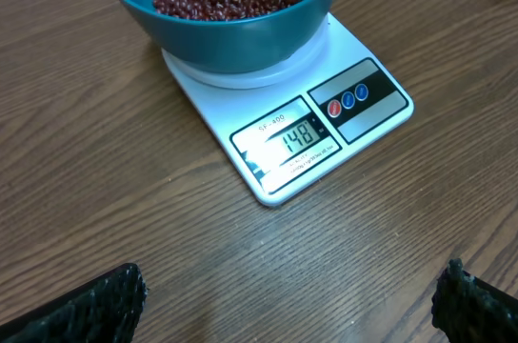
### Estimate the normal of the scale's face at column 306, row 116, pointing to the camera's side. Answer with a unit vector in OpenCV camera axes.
[-0.03, -0.32, -0.95]

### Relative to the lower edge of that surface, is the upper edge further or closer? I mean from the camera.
further

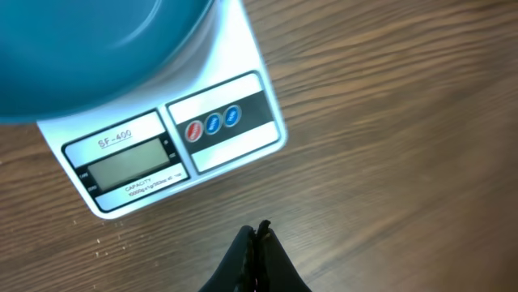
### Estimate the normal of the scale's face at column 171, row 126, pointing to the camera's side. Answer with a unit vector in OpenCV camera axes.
[0.19, 0.25, -0.95]

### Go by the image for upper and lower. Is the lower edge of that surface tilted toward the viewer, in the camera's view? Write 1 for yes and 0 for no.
0

